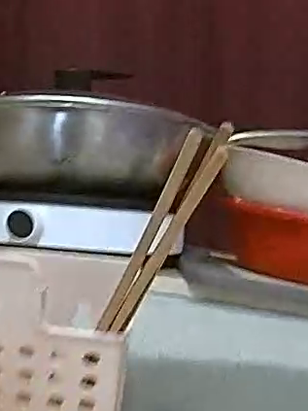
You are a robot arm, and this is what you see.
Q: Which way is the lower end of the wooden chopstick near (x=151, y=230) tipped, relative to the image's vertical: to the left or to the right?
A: Left.
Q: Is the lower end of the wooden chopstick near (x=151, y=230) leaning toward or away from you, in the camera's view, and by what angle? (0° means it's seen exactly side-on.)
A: 28 degrees away.
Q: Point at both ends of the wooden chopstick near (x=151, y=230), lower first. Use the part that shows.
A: (x=101, y=331) and (x=199, y=129)
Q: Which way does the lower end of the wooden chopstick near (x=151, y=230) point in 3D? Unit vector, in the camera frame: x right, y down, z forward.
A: (-0.40, 0.82, 0.42)
